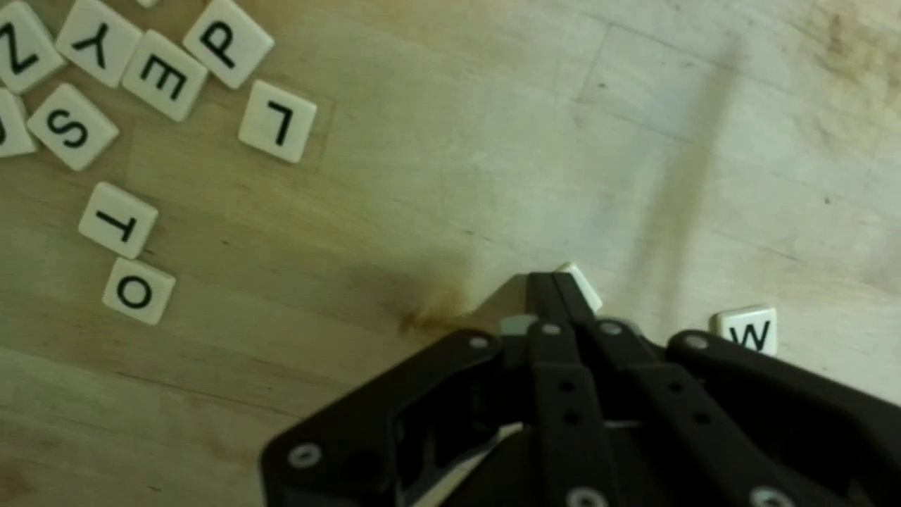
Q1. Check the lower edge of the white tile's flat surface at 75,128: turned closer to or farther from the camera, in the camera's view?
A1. farther

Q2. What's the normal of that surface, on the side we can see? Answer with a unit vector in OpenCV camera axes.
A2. x=0.00, y=0.31, z=-0.95

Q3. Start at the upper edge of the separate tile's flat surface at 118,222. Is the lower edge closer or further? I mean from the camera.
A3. further

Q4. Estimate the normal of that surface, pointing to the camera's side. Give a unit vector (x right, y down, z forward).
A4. x=0.01, y=0.30, z=-0.96

